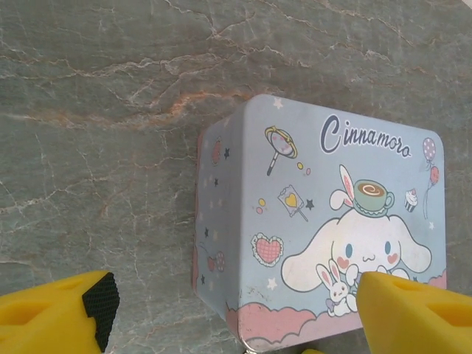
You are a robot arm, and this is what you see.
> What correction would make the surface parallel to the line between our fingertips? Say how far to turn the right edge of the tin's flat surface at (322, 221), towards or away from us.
turn it 28 degrees towards us
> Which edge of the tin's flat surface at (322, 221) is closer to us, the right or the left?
left
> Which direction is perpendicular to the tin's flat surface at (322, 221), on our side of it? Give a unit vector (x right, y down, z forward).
[0.45, -0.04, -0.89]
